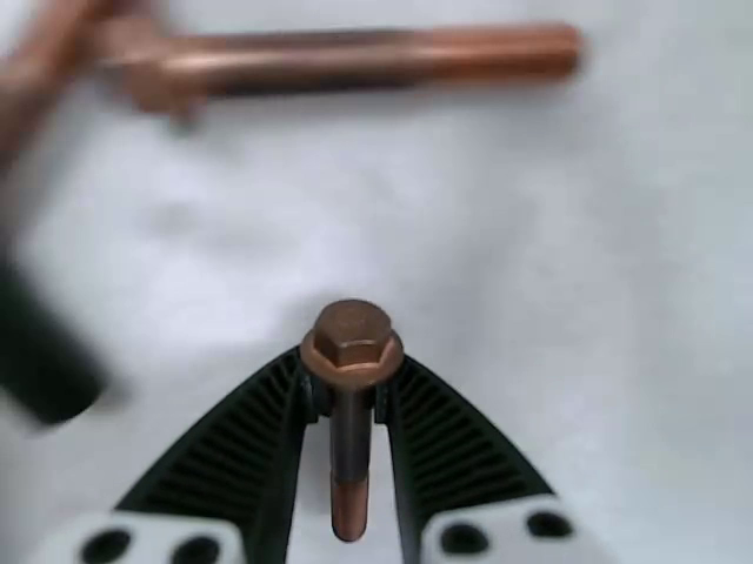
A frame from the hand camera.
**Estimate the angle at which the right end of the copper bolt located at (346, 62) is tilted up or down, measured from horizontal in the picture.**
3° up

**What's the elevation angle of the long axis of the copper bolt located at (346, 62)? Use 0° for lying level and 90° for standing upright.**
3°

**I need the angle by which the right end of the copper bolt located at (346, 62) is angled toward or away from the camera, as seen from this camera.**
3° away

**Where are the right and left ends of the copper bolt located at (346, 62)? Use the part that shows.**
(581, 48) and (104, 76)

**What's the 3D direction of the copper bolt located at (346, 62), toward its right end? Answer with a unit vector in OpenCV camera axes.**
[0.99, -0.09, 0.07]

